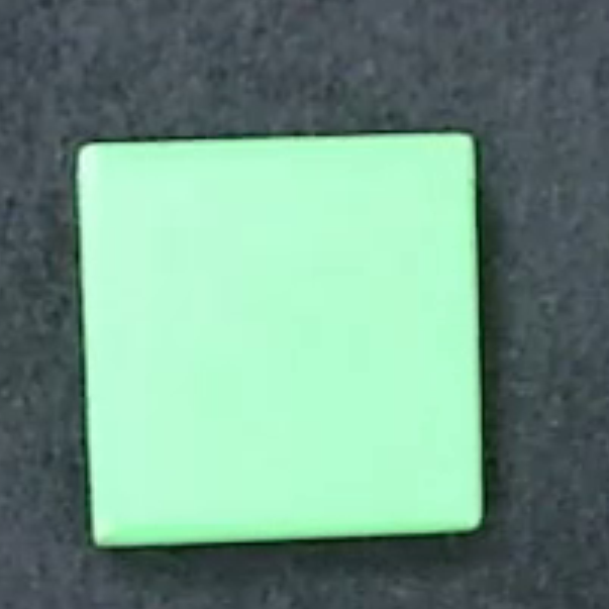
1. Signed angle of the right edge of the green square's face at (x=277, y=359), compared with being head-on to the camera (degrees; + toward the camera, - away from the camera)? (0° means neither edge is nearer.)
-7
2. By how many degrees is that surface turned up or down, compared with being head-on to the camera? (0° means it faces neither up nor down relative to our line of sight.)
Up by 10 deg
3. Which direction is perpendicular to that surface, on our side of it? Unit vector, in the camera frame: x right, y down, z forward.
[0.14, -0.20, -0.97]
